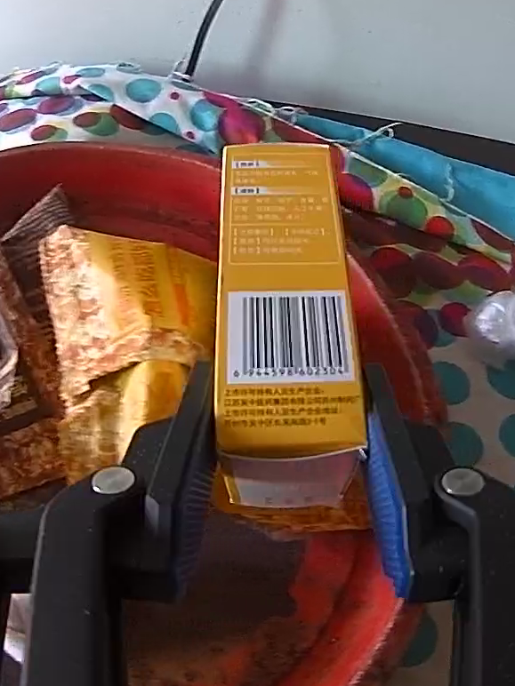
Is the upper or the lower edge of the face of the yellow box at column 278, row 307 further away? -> The upper edge
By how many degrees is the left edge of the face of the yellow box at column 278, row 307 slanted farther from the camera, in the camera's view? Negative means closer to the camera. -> 3
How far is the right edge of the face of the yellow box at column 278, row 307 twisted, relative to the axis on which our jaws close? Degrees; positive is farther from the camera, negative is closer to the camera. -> -2
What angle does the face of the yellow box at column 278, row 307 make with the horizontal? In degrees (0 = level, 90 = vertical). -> 12°
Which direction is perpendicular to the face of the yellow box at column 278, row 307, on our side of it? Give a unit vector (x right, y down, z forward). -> (-0.07, -0.41, -0.91)
